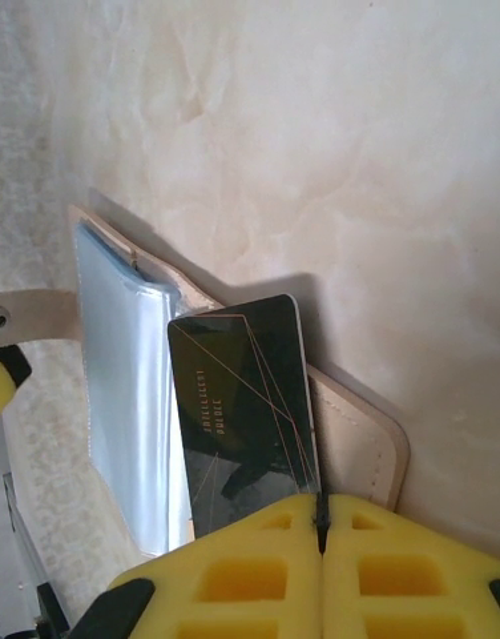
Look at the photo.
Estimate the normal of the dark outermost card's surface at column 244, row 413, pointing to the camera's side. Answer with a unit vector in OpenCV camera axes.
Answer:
[-0.79, 0.13, -0.60]
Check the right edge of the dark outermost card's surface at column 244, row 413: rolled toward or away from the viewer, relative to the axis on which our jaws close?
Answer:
toward
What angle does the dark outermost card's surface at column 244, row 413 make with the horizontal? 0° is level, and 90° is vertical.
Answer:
7 degrees
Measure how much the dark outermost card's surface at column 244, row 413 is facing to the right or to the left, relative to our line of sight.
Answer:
left by 55 degrees
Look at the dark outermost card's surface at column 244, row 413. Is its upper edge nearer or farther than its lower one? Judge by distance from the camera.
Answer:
nearer
